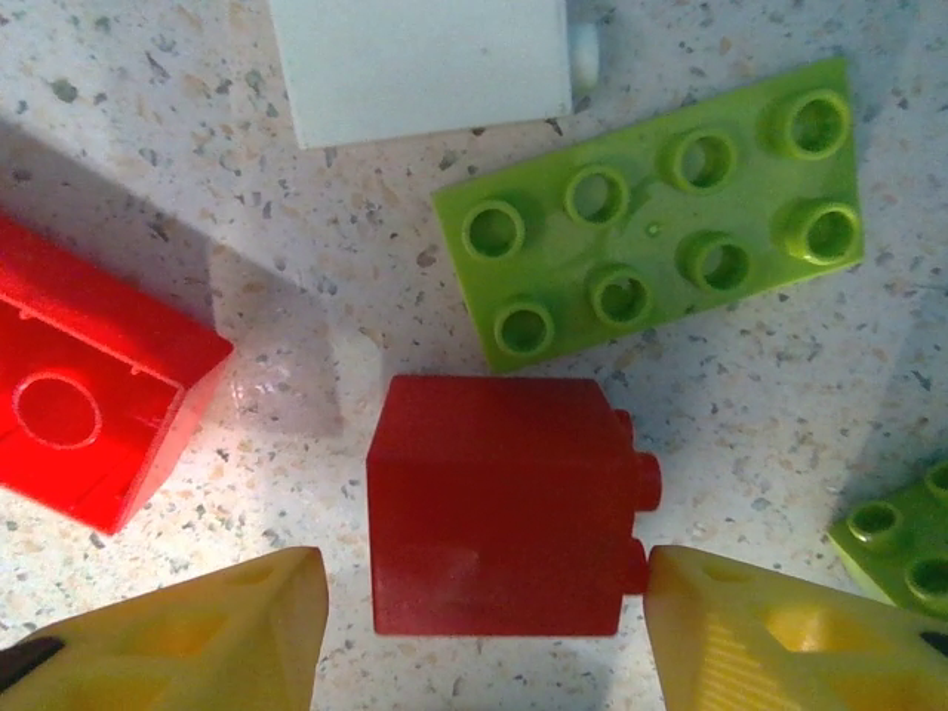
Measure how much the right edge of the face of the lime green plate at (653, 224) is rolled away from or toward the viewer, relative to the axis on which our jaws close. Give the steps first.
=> Normal (right, down, forward): (0.00, 0.28, -0.96)
Line between the fingertips: (1.00, -0.01, -0.01)
Result: 0°
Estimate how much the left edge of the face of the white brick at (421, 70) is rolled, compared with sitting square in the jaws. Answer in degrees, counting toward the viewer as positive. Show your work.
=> Normal (right, down, forward): (0.00, 0.33, -0.94)
Line between the fingertips: (1.00, -0.01, -0.01)
Result: 1
